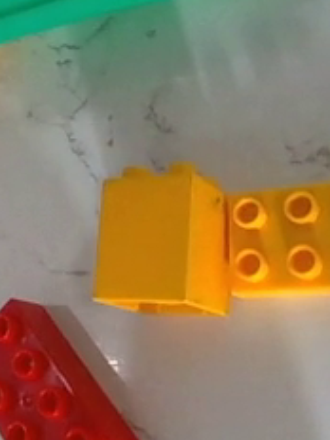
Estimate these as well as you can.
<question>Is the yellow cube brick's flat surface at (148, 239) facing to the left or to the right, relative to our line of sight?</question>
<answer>to the left</answer>
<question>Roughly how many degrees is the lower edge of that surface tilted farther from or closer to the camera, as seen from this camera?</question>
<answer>14° closer to the camera</answer>
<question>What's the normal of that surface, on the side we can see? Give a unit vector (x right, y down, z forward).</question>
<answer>(-0.44, -0.23, -0.87)</answer>
